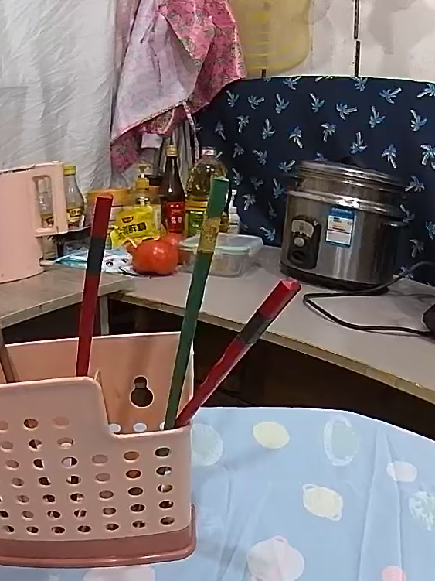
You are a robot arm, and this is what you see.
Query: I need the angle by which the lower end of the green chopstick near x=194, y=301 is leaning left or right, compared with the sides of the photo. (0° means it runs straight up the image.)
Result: 12 degrees left
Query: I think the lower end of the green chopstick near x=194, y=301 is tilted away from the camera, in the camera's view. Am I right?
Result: Yes
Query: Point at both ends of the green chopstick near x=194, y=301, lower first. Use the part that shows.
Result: x=168, y=429 and x=222, y=176
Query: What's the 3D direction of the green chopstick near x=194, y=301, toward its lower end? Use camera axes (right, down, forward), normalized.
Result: (-0.21, 0.94, 0.26)
